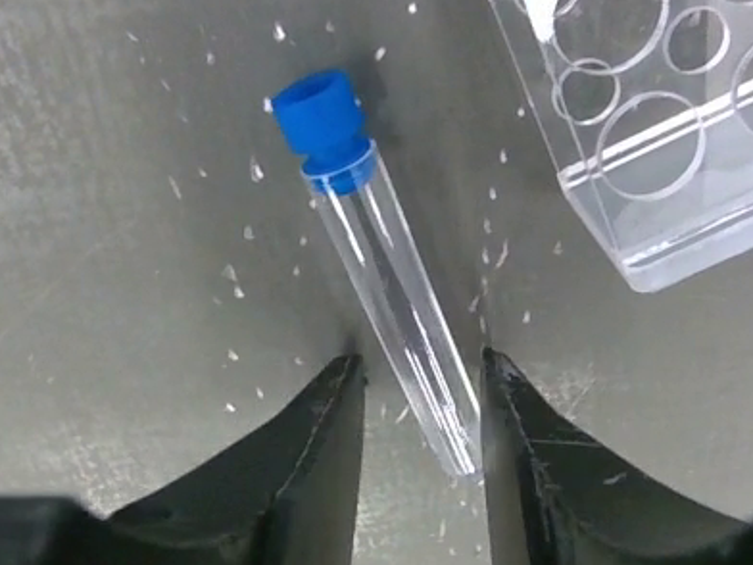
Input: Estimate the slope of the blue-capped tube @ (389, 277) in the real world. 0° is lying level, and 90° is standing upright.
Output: 5 degrees.
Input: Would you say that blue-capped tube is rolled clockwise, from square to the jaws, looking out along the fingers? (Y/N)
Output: N
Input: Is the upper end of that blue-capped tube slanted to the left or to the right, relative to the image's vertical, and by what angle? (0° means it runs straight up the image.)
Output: Left by 24 degrees.
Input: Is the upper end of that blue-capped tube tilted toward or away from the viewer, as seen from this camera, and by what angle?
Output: Toward by 37 degrees.
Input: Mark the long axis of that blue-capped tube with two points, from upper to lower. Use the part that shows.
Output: (301, 80) and (476, 473)
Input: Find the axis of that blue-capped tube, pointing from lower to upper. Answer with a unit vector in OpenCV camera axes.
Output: (-0.35, -0.75, -0.56)
